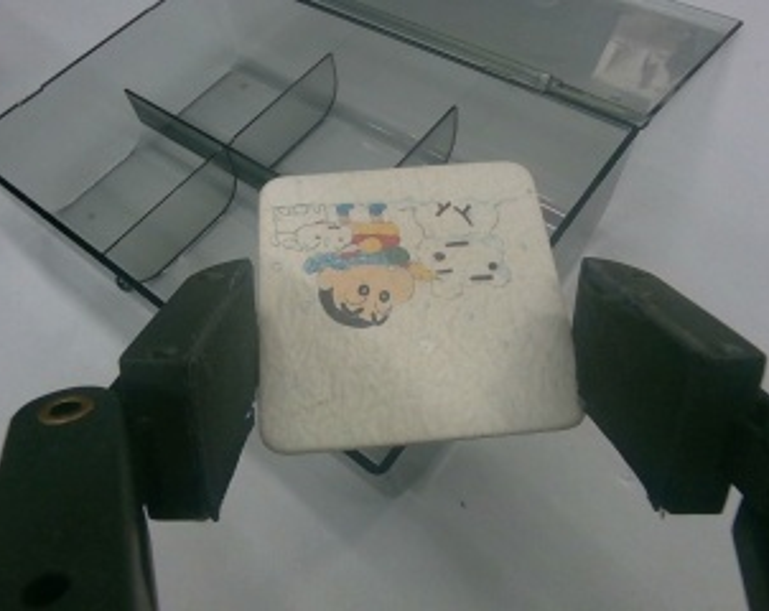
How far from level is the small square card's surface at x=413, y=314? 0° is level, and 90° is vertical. 13 degrees
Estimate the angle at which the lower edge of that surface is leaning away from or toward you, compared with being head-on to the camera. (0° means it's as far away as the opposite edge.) toward by 16 degrees
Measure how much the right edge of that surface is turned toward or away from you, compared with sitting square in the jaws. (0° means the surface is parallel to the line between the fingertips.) toward by 3 degrees
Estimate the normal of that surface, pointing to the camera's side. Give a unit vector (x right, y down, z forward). (-0.03, -0.28, -0.96)
